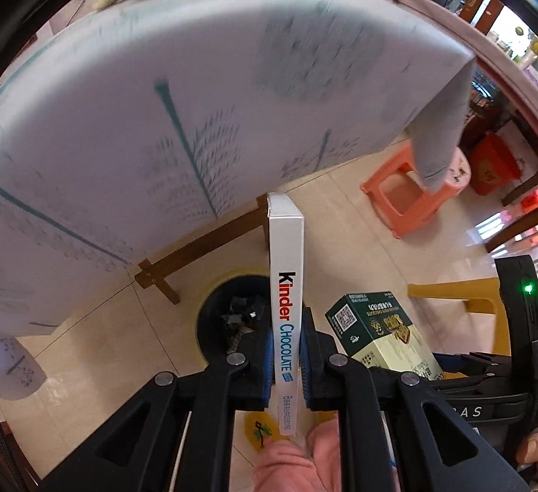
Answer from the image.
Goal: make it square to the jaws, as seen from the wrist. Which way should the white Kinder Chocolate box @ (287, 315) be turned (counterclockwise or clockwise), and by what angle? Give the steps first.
Ends: lower (287, 436); upper (285, 192)
Axis, upper to lower (right, down, forward): x=0.03, y=0.95, z=0.32
Fingers: x=0.04, y=-0.22, z=0.97
Result: Turn it 2 deg clockwise.
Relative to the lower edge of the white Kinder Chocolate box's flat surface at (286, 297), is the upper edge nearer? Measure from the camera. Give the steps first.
Normal (right, down, forward): x=0.07, y=0.32, z=-0.95
Result: Yes.
